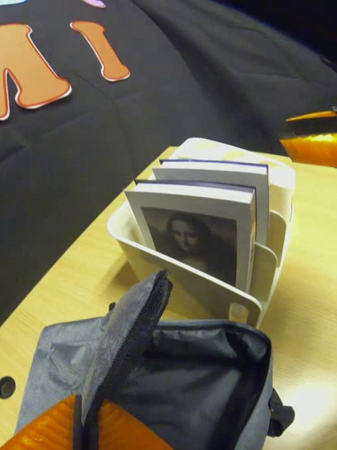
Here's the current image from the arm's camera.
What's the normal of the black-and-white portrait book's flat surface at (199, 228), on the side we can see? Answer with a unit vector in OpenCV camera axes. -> [-0.46, 0.59, -0.66]
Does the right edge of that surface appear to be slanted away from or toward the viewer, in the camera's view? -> toward
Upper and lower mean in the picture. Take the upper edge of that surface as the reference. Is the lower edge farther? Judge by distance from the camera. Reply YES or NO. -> YES
